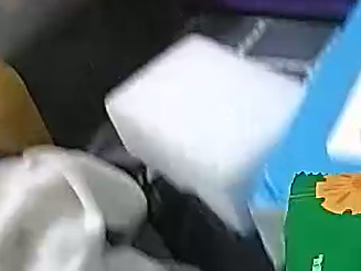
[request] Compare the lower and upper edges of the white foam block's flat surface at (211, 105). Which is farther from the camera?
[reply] The upper edge.
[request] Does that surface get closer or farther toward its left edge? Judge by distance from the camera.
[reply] Farther.
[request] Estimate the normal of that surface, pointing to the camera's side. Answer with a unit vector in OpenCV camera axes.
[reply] (-0.36, -0.71, -0.60)
